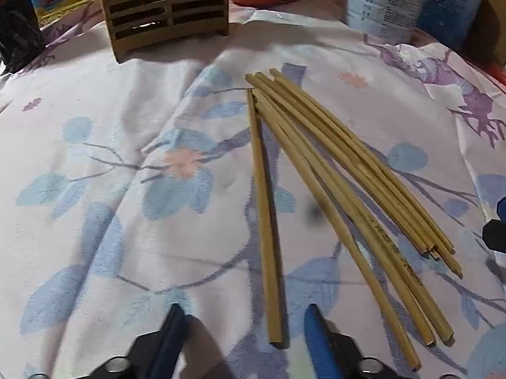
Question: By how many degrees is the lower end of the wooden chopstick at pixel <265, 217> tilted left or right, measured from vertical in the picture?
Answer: Right by 6 deg

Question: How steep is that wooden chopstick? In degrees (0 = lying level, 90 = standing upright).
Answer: 0 deg

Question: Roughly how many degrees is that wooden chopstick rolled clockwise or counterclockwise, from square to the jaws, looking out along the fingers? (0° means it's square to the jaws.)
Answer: Counterclockwise by 4 deg

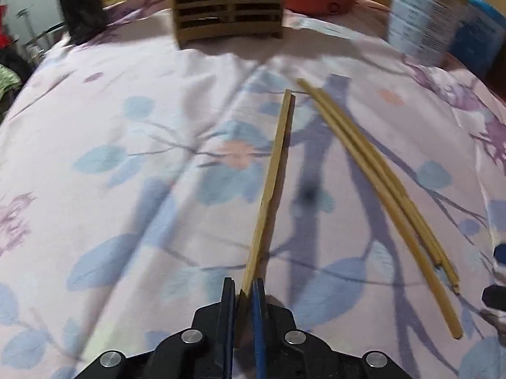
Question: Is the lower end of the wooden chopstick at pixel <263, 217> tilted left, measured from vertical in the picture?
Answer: Yes

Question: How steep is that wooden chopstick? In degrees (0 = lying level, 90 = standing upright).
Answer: 0 deg

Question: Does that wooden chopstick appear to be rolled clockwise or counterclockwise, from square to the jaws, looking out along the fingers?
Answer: Clockwise

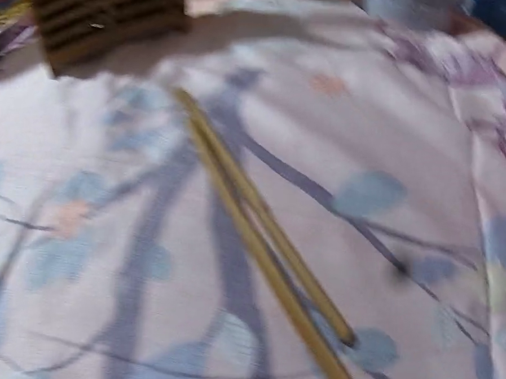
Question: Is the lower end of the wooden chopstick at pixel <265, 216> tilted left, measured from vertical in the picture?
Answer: No

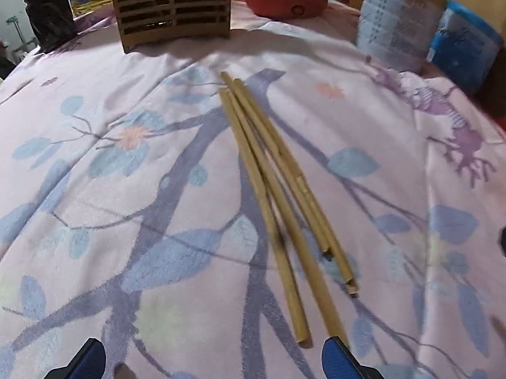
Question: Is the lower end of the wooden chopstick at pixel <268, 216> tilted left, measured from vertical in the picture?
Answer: No

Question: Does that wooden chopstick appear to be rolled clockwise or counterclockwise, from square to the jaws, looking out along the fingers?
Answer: Counterclockwise

